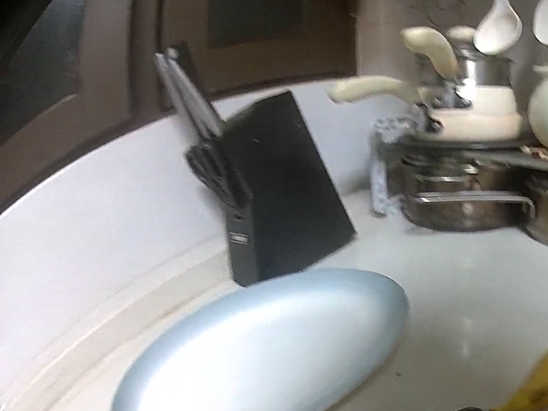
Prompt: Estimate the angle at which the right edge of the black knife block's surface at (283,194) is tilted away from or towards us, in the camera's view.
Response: 33 degrees away from us

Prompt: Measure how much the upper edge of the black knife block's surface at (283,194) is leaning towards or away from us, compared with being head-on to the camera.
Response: 6 degrees towards us

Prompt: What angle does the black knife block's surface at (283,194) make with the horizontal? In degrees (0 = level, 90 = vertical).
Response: 89 degrees

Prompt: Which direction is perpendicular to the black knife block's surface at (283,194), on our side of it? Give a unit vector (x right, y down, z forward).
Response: x=0.52, y=0.11, z=-0.85

